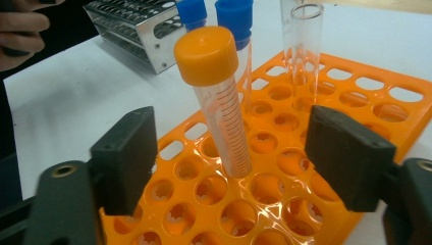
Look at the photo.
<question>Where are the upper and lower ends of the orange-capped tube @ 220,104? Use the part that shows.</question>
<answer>196,29 and 243,176</answer>
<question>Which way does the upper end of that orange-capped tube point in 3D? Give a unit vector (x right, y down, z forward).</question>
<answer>x=-0.23, y=-0.61, z=-0.76</answer>
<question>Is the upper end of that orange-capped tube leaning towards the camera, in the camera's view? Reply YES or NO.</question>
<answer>YES</answer>
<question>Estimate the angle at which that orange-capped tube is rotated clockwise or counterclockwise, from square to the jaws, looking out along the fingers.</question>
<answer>16 degrees counterclockwise</answer>
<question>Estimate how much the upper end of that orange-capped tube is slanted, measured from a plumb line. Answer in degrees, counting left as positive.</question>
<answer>2</answer>
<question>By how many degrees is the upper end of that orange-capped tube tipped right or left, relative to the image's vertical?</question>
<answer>18 degrees left</answer>
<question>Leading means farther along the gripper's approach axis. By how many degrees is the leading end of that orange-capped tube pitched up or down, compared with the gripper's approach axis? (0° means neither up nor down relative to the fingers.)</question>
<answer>57 degrees down</answer>
